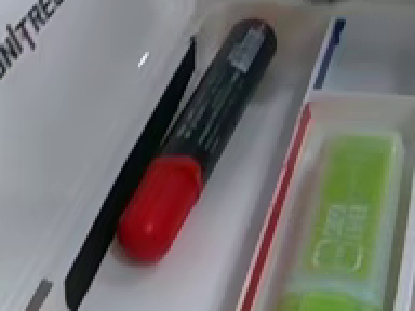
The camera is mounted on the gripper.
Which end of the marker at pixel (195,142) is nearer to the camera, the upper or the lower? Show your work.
Ends: upper (263,21); lower (130,257)
Axis, lower to upper (right, down, forward): x=0.31, y=-0.58, z=0.75
Result: Lower.
